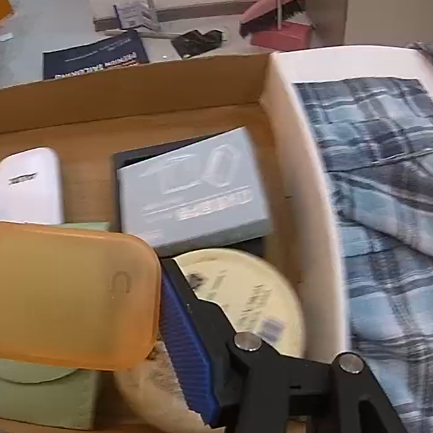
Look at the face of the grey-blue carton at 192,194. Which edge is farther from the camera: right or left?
left
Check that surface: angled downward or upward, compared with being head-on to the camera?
up
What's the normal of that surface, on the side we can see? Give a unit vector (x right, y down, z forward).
x=-0.21, y=-0.39, z=-0.90
